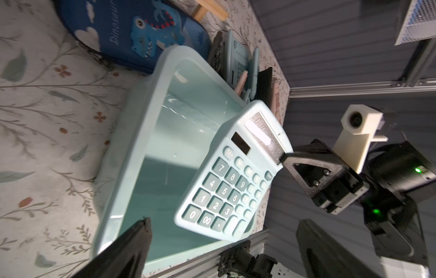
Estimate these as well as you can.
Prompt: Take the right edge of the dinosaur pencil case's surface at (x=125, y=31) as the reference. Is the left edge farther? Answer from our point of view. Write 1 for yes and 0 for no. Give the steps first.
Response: Normal (right, down, forward): x=0.71, y=0.12, z=-0.70
Result: 0

